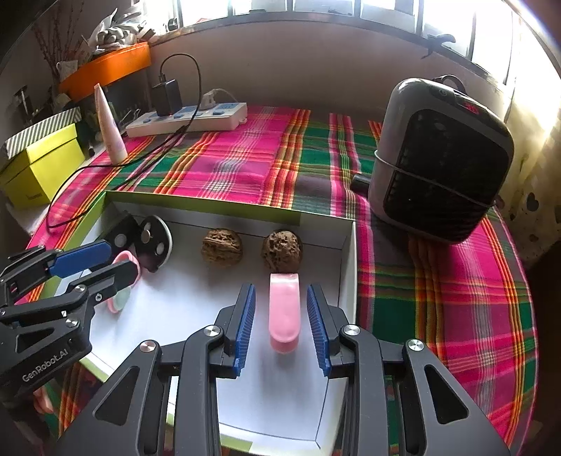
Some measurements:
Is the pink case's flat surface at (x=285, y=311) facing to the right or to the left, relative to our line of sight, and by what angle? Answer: 2° left.
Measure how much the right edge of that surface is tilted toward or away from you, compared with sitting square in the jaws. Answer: 4° toward.
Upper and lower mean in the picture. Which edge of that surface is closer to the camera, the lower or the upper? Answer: Lower.
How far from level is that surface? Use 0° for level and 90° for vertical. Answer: 5°.
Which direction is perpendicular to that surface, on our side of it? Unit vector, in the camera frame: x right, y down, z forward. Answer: x=-0.06, y=-0.69, z=-0.72
